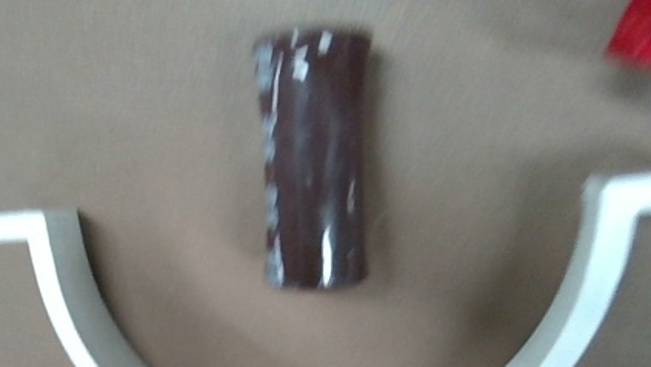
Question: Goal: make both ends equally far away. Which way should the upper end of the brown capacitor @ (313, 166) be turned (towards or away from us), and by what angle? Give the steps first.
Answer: Ends: upper (303, 28); lower (321, 288)
Axis, lower to upper (right, down, forward): [-0.09, -0.99, -0.06]
Result: Turn it away from us by 2°.

